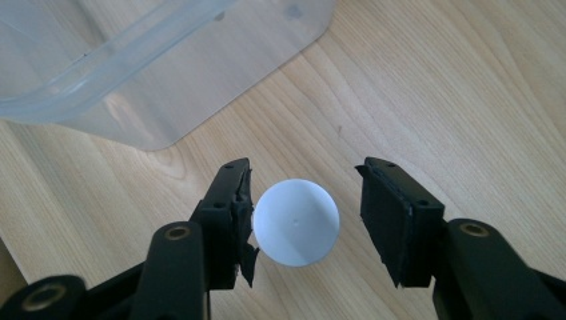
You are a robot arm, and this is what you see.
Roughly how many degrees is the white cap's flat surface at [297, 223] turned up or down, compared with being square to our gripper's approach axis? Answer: 27° up
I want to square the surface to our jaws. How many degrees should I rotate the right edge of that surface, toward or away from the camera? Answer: Turn it 2° away from the camera
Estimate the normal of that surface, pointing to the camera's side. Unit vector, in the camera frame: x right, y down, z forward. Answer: (-0.03, -0.16, -0.99)
